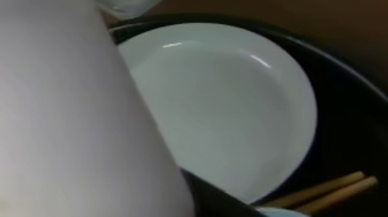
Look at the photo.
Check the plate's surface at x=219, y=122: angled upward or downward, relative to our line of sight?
Up
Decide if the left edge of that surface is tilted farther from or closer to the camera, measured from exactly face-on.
Farther
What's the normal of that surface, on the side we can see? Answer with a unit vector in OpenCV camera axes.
(-0.24, -0.52, -0.82)
